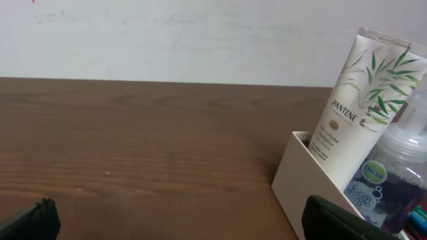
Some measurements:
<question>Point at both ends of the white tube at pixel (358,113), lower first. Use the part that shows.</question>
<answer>(321,180) and (402,34)</answer>
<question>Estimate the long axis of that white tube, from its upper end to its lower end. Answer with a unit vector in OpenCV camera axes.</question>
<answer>x=-0.24, y=0.88, z=0.41</answer>
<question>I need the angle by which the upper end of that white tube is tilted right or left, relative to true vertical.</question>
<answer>Right by 2°</answer>
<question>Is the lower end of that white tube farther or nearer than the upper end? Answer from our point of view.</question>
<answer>Farther</answer>
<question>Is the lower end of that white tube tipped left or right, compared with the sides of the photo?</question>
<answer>Left</answer>
